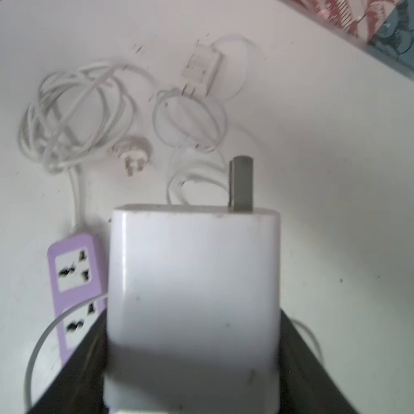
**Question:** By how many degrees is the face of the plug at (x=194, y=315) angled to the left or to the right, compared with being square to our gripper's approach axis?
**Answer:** Left by 2 degrees

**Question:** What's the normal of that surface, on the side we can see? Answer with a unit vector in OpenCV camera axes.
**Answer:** (0.03, 0.04, -1.00)

